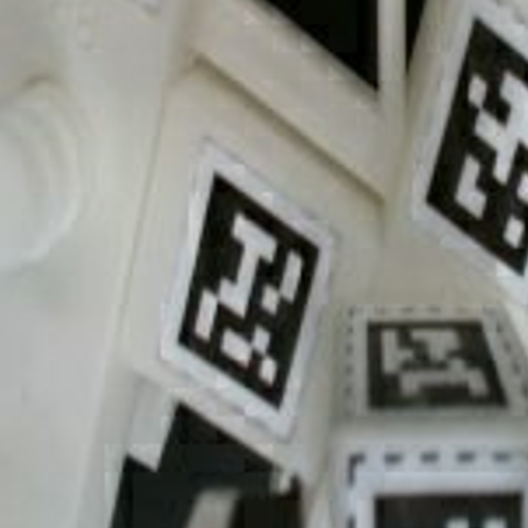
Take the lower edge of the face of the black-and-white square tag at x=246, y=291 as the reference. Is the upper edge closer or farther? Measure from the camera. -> closer
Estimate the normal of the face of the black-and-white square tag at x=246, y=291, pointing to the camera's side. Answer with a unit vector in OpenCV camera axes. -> [-0.17, 0.32, -0.93]
